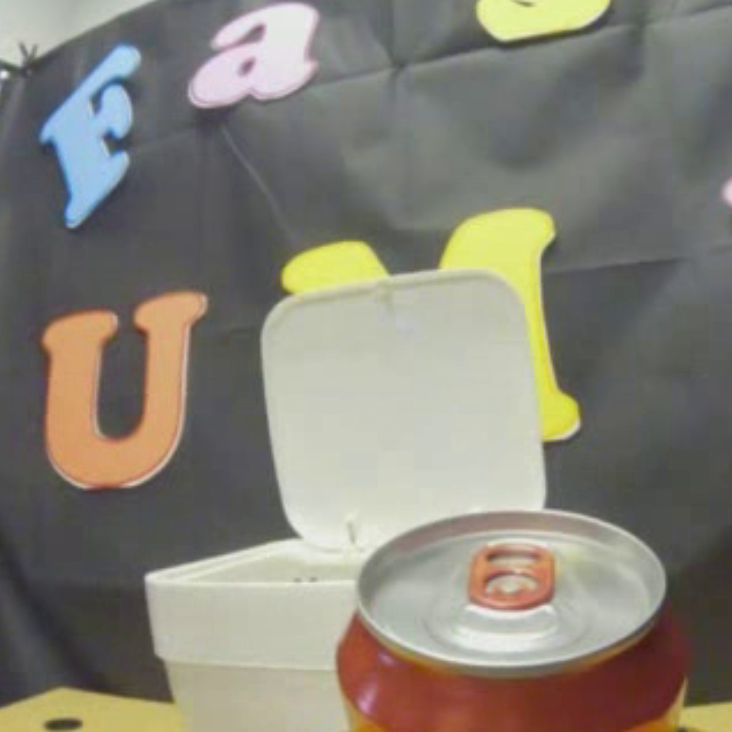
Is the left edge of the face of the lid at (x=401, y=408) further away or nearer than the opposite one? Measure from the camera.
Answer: further away
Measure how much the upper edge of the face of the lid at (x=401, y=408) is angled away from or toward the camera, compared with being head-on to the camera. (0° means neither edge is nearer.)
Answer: 4° toward
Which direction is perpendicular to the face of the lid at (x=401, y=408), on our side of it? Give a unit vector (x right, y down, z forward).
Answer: (-0.33, 0.00, -0.94)
